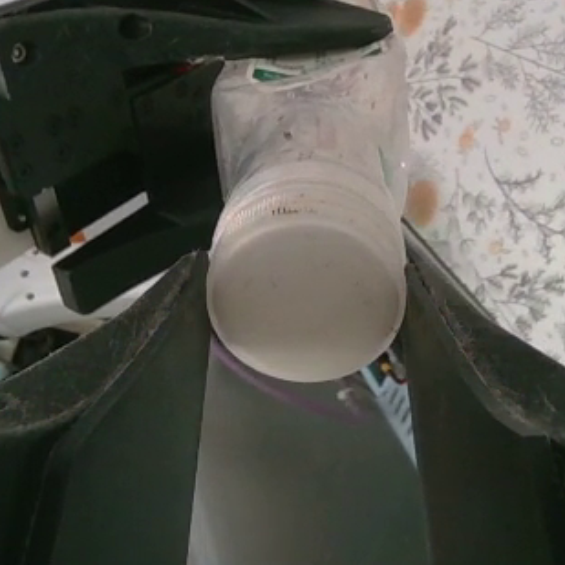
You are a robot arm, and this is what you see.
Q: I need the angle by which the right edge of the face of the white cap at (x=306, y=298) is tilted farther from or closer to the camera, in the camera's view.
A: 0°
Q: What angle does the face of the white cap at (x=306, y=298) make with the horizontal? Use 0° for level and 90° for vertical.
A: 72°
